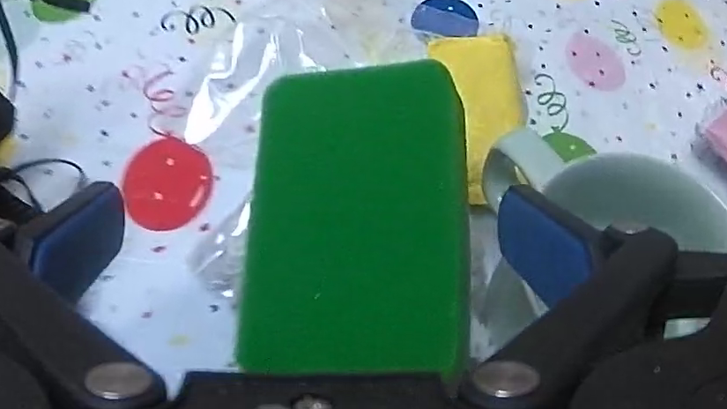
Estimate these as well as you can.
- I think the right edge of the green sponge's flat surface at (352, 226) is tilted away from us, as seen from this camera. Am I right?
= No
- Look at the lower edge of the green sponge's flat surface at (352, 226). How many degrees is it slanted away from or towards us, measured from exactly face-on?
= Towards us by 17°
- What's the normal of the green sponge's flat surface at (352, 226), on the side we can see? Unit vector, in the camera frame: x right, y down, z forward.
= [-0.27, -0.30, -0.91]
